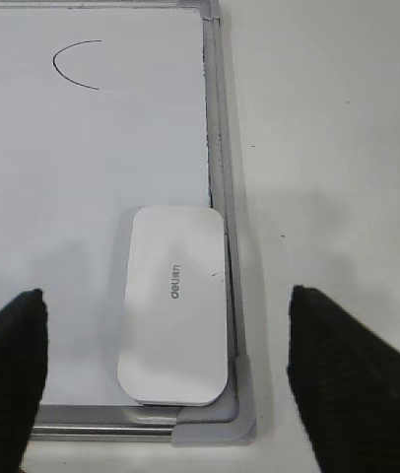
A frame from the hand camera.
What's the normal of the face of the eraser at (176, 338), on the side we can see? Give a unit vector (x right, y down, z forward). x=0.05, y=-0.47, z=-0.88
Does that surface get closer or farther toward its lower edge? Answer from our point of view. closer
